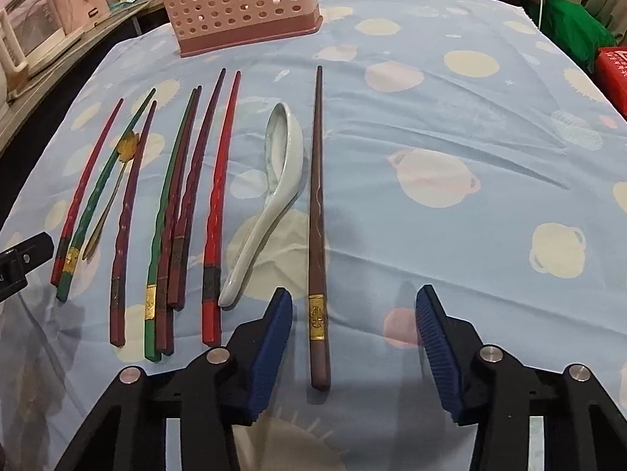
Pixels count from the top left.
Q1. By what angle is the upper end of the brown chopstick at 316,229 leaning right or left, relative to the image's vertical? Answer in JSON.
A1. {"direction": "none", "degrees": 0}

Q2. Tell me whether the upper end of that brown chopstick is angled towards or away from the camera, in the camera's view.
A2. away

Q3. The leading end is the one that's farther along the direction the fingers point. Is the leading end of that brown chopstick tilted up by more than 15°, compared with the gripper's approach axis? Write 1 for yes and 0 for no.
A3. 1

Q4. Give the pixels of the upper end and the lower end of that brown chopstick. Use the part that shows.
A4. 319,66 and 321,391

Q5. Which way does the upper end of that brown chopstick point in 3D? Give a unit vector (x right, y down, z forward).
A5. (0.00, -0.84, 0.54)

